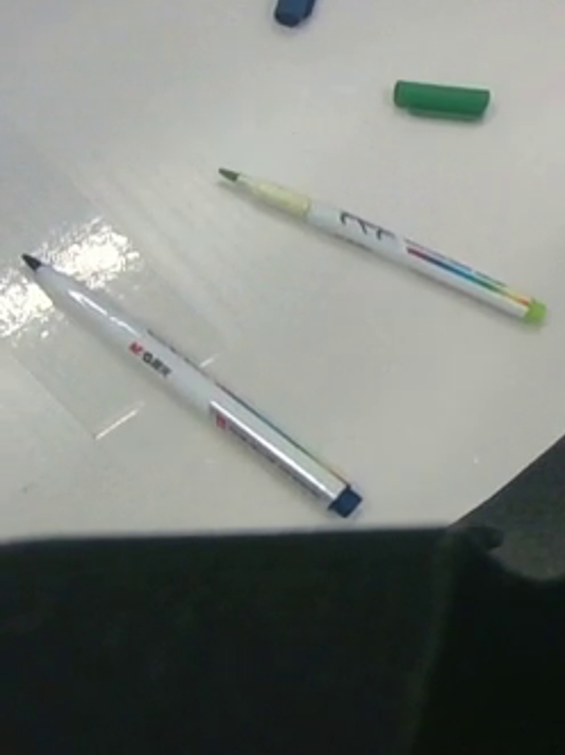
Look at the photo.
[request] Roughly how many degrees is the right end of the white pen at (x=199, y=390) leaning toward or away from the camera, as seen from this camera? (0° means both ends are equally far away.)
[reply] Toward by 10°
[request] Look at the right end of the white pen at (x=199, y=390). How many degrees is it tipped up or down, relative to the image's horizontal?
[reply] Down by 37°
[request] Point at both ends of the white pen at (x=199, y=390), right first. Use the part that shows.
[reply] (x=355, y=507) and (x=22, y=257)
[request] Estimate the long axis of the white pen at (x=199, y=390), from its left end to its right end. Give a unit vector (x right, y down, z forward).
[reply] (0.75, 0.65, -0.11)
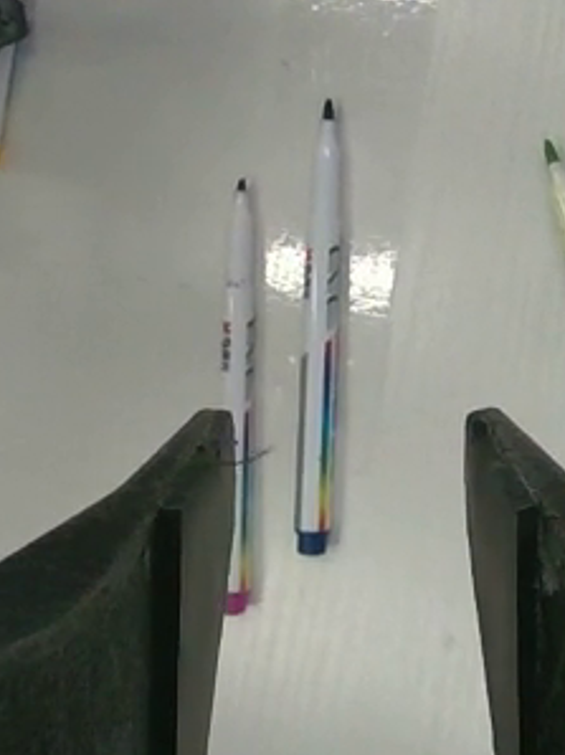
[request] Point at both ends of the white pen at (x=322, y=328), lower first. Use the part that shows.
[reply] (x=312, y=554) and (x=333, y=102)
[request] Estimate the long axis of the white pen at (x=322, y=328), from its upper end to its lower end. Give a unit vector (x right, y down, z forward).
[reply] (-0.05, 1.00, 0.03)
